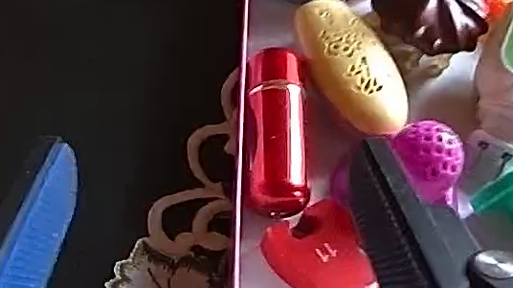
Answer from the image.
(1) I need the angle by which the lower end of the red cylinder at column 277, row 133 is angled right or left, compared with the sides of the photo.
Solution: right by 1 degree
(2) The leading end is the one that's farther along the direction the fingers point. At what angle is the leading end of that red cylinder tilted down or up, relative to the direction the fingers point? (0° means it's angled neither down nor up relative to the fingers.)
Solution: up by 31 degrees
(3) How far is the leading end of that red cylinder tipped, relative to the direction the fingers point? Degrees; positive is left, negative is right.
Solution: -4
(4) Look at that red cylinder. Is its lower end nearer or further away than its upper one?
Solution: nearer
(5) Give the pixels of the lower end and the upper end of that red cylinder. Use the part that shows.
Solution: column 278, row 217 and column 275, row 48
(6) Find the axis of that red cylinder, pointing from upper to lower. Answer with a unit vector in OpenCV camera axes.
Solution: x=0.00, y=0.87, z=-0.49
